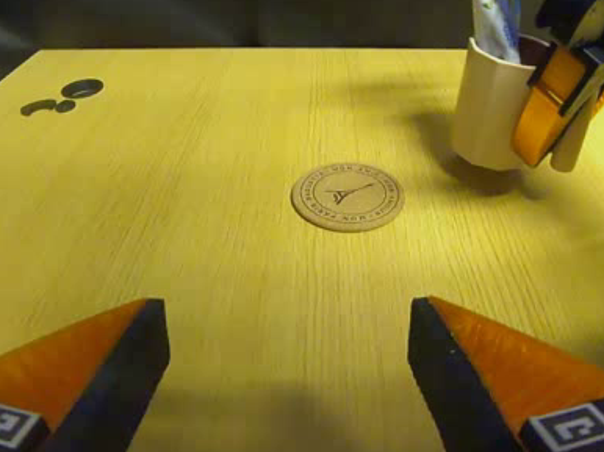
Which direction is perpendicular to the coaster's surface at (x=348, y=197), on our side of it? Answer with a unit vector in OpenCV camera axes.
[-0.02, -0.70, -0.72]

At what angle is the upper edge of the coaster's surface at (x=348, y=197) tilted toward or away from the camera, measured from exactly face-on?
48 degrees away.

